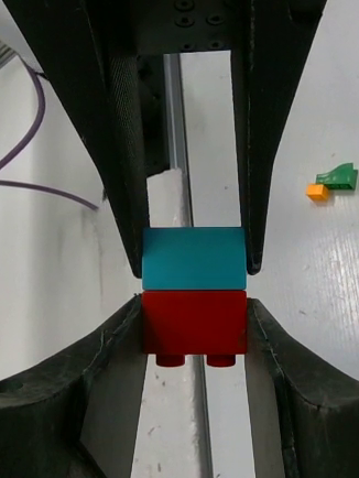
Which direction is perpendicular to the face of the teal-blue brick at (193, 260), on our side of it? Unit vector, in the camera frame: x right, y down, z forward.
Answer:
x=-0.08, y=-0.11, z=-0.99
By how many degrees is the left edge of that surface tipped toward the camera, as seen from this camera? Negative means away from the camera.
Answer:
-3
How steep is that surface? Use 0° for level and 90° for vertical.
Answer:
36 degrees
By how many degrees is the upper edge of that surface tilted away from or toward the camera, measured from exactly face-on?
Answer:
3 degrees away
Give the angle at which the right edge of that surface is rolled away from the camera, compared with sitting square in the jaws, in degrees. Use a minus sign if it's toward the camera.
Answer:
0
